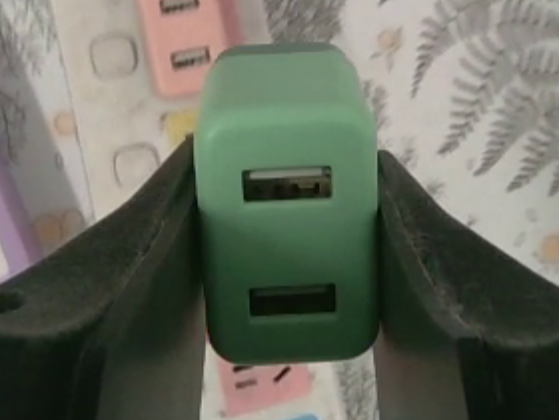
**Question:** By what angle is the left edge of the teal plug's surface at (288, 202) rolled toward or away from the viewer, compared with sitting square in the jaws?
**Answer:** 1 degree toward.

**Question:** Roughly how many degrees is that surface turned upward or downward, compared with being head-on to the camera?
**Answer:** 23 degrees down.

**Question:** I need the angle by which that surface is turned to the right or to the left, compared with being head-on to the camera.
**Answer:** 0 degrees.

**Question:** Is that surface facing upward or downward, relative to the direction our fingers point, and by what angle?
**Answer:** 37 degrees up.

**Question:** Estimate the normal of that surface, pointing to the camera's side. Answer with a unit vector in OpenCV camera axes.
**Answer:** x=-0.01, y=0.39, z=-0.92

